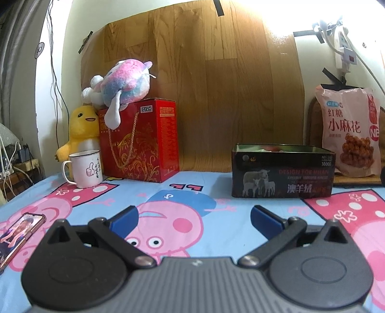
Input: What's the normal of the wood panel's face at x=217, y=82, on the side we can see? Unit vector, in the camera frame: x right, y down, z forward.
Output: x=-0.28, y=0.22, z=-0.93
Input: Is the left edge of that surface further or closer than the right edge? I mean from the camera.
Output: Further
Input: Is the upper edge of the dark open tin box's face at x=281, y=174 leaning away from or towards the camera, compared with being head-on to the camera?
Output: Towards
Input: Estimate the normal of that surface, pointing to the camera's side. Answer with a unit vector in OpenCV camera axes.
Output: x=-0.27, y=0.17, z=-0.95
